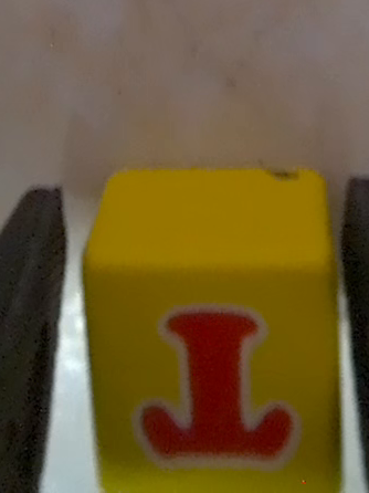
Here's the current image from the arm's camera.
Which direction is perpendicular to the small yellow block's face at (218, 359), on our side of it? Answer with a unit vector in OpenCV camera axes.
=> x=-0.03, y=0.46, z=-0.89
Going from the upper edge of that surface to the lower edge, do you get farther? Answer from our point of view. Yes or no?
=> Yes
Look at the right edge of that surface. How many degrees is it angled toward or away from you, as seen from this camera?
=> 0°
